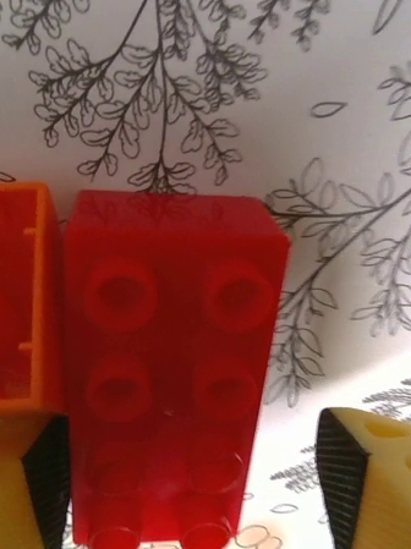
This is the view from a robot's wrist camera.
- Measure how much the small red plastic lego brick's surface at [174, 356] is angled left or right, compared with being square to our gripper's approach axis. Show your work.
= Normal (right, down, forward): (0.15, 0.42, -0.90)
Fingers: (-0.03, -0.47, 0.88)
Result: 7° right
